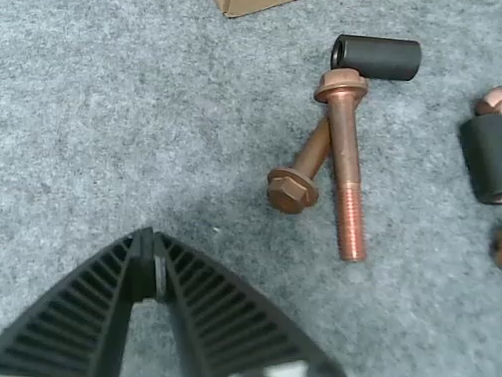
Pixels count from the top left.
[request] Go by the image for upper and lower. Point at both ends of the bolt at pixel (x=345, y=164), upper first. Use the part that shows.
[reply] (x=339, y=69) and (x=352, y=260)
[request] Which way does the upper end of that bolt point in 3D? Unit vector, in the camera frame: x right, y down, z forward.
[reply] (0.00, -0.97, 0.25)
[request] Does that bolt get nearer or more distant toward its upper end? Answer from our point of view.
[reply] more distant
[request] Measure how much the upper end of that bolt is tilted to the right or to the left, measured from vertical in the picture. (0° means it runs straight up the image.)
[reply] left by 4°
